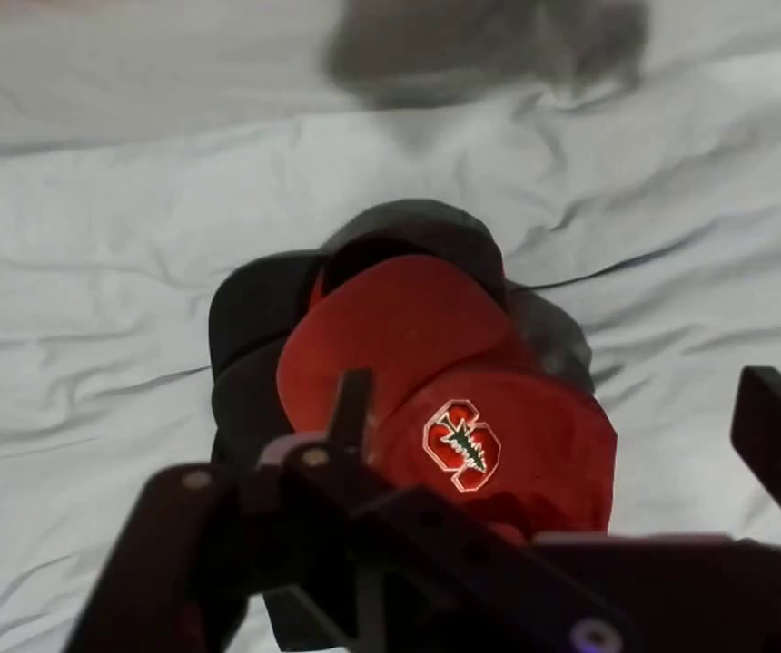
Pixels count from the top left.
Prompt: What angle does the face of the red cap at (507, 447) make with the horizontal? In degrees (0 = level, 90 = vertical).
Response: 17 degrees

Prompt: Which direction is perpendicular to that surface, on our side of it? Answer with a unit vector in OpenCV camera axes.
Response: (0.00, 0.06, -1.00)

